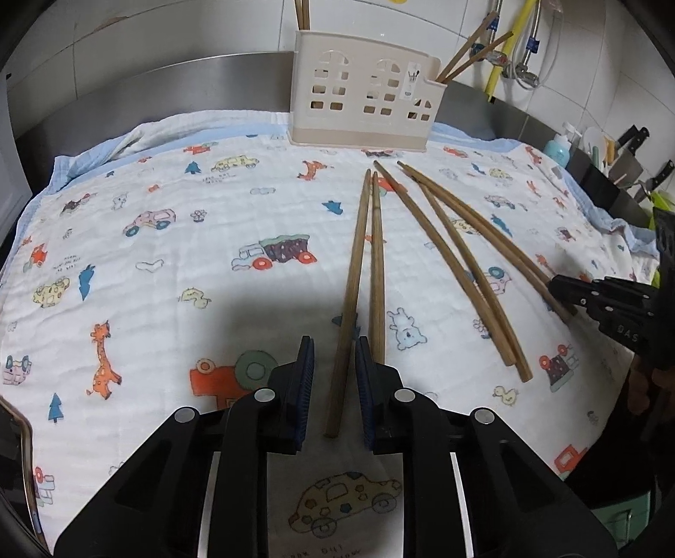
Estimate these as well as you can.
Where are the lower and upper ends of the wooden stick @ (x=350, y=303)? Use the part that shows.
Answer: (x=330, y=437) and (x=367, y=169)
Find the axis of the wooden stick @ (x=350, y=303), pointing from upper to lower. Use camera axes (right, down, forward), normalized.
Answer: (-0.14, 0.76, -0.64)
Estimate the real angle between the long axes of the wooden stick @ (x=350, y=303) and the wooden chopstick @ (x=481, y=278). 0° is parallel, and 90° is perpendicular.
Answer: 18 degrees
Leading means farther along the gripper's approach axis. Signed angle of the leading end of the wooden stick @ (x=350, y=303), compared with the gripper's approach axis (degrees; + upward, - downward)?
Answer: 35
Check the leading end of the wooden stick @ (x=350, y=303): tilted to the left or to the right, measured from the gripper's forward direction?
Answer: to the right
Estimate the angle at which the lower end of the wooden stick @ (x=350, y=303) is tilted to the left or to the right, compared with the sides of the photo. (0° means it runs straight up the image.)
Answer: 8 degrees to the left
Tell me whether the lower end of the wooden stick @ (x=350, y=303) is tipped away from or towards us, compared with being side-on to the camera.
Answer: towards us
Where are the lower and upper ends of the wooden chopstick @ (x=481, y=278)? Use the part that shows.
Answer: (x=529, y=380) and (x=418, y=183)
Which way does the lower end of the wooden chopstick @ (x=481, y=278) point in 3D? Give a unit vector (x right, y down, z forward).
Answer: (0.18, 0.78, -0.61)
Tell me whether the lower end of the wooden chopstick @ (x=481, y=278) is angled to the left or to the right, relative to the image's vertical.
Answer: to the right
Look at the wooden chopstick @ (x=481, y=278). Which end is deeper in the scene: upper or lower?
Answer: the upper end
